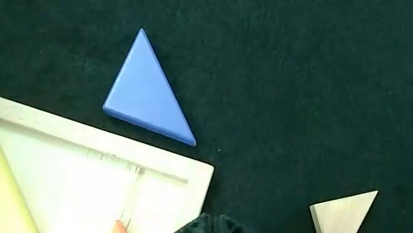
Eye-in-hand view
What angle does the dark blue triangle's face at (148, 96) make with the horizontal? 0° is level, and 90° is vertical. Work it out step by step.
Normal (right, down, forward): (0.03, -0.38, -0.93)
Up: (0.02, -0.39, -0.92)
Result: 1 degree.
